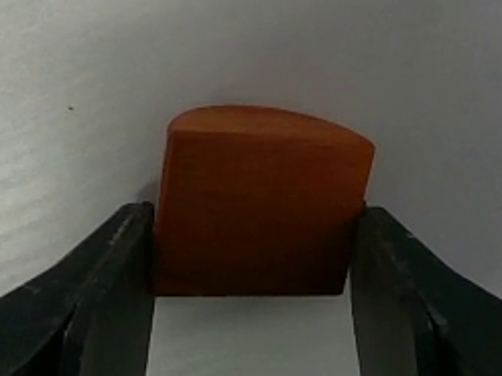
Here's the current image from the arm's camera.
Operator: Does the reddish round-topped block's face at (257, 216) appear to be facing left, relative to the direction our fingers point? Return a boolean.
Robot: False
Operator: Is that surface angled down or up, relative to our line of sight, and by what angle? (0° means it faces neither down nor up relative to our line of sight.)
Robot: 27° down.
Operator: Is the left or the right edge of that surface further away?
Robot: The right edge.
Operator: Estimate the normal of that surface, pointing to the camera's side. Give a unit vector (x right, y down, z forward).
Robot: (0.16, 0.41, -0.90)
